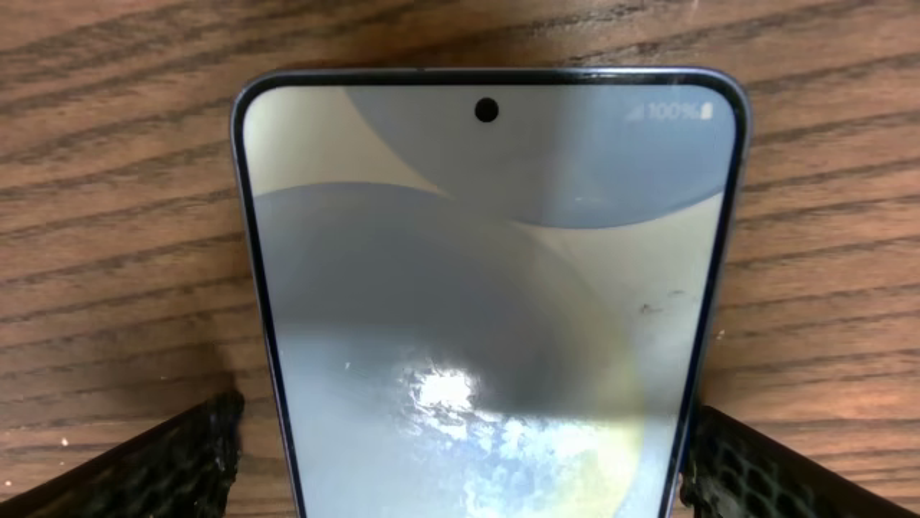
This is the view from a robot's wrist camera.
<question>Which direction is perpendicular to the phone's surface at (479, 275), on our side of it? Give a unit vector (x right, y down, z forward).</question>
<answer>[-0.01, 0.35, -0.94]</answer>
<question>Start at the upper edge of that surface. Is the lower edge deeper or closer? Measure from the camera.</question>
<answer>deeper</answer>
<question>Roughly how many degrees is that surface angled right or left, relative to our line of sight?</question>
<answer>2 degrees right</answer>
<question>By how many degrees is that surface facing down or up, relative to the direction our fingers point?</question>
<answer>6 degrees up</answer>
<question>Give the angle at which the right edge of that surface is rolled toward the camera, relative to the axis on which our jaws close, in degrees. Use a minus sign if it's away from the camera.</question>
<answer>0</answer>
